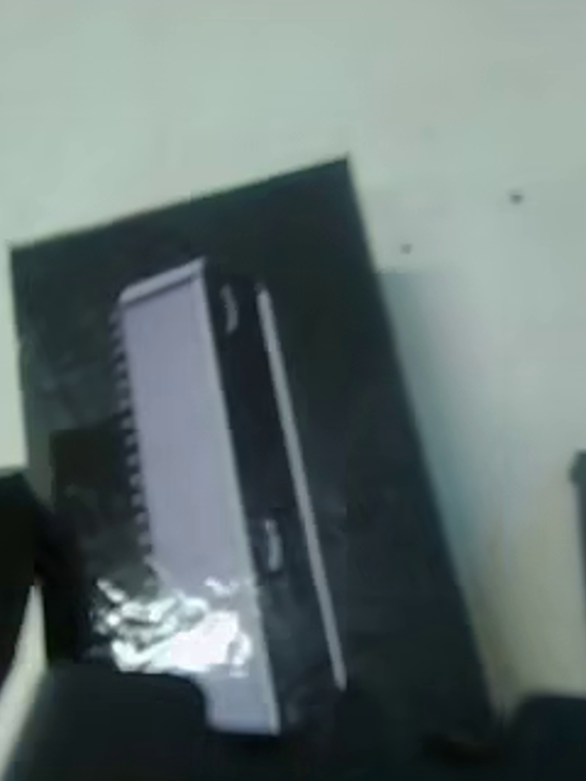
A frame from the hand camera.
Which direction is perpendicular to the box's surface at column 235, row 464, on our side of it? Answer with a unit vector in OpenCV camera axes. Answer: (-0.17, -0.44, -0.88)
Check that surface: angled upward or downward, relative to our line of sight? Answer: upward
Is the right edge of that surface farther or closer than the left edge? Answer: closer
